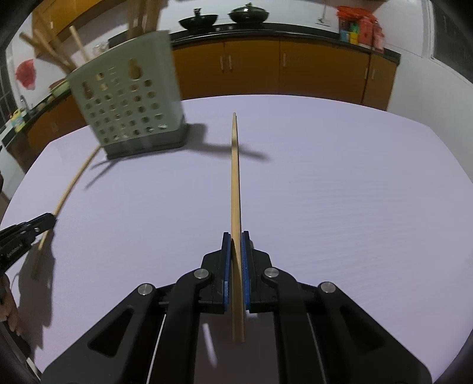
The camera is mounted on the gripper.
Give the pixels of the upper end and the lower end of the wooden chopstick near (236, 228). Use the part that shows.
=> (234, 112) and (239, 342)
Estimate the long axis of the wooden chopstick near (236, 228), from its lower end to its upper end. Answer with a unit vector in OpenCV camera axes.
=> (-0.02, -0.75, 0.66)
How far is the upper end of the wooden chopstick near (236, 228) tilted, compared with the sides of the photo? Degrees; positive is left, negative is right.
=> 1
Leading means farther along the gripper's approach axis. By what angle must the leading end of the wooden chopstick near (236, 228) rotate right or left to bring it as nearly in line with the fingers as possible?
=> Turn it right by 1°.
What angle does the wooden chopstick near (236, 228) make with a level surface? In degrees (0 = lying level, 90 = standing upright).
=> 1°.
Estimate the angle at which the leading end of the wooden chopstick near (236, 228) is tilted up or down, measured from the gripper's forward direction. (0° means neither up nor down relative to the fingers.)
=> Up by 34°.
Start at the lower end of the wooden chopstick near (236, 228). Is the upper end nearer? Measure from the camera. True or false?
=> False.
